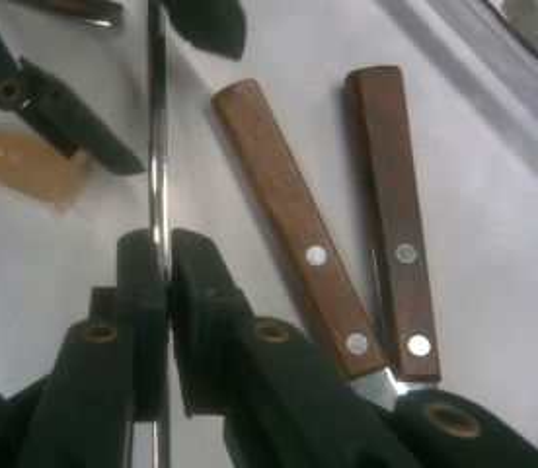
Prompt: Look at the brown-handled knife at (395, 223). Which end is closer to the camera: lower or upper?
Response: the lower end

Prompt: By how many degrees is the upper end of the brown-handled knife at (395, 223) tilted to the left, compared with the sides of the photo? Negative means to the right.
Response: 8

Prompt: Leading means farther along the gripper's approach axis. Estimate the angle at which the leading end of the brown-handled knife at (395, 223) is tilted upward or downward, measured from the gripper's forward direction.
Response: upward by 64°

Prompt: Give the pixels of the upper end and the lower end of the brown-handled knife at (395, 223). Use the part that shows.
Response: (373, 66) and (417, 385)

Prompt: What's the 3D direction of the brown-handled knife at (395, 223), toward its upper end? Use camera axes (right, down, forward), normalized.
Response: x=-0.08, y=-0.99, z=0.14

